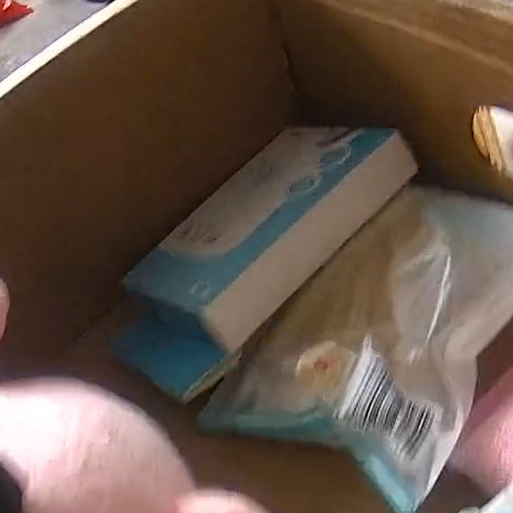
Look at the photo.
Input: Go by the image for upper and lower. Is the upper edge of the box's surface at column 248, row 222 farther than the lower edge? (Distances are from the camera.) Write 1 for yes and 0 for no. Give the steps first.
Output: Normal (right, down, forward): (-0.37, -0.70, -0.60)
Result: 1
